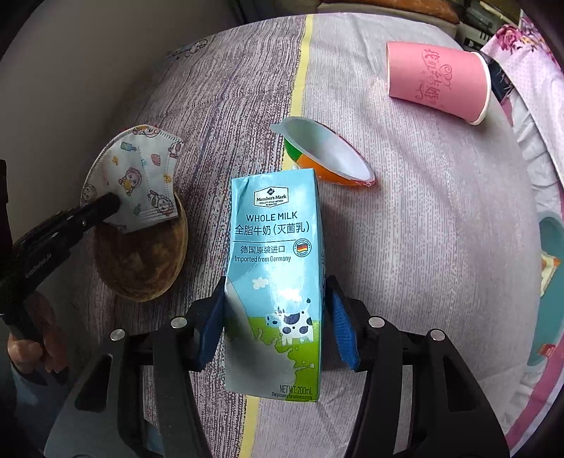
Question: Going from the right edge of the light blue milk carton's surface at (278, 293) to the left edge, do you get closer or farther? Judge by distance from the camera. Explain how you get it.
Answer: Normal (right, down, forward): [-0.21, -0.27, -0.94]
Result: farther

